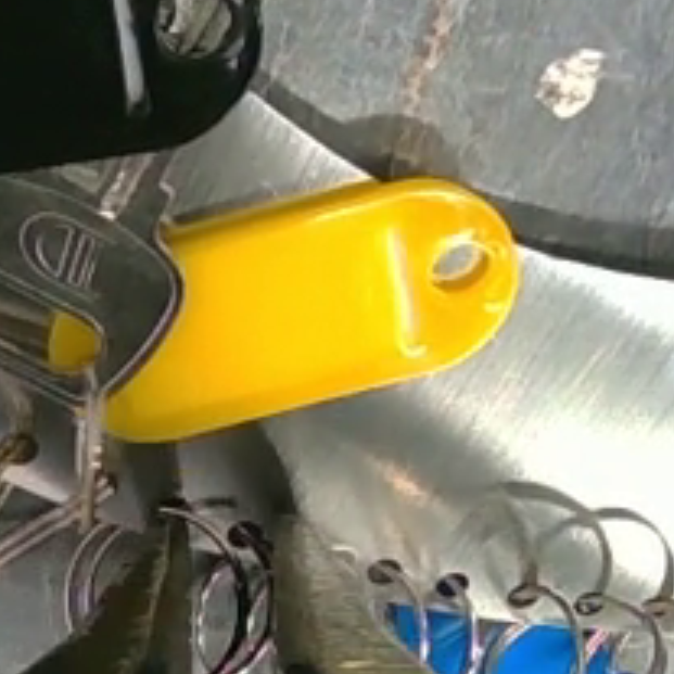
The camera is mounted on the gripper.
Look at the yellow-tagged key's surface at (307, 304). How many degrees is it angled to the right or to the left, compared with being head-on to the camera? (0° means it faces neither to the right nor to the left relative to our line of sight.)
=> 15° right
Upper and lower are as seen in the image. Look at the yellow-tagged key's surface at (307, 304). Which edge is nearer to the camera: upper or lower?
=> upper
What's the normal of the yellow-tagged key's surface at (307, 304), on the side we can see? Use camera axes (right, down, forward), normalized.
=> [0.26, 0.37, -0.89]
